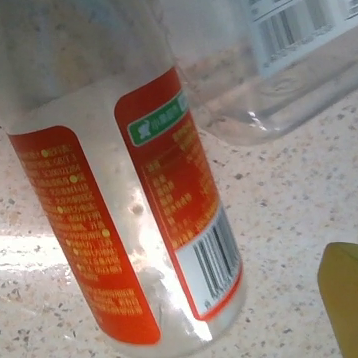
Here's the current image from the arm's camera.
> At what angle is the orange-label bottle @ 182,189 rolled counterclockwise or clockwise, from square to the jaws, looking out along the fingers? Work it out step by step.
Ends: upper 140,80; lower 230,313
Axis, lower to upper (right, down, forward): [-0.33, -0.86, -0.39]
Fingers: [-0.08, -0.59, 0.81]
Result: Counterclockwise by 22°.
